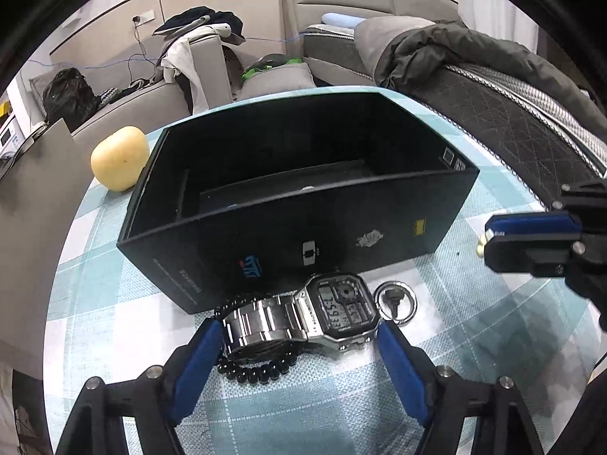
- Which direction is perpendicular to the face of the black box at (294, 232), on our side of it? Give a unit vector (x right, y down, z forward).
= (0.25, 0.72, -0.65)
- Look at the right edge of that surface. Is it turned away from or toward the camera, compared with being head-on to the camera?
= away from the camera
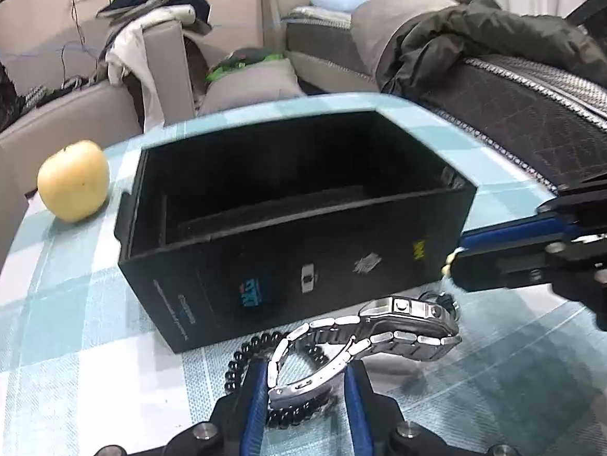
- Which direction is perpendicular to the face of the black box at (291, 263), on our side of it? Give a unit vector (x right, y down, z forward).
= (0.31, 0.60, -0.74)
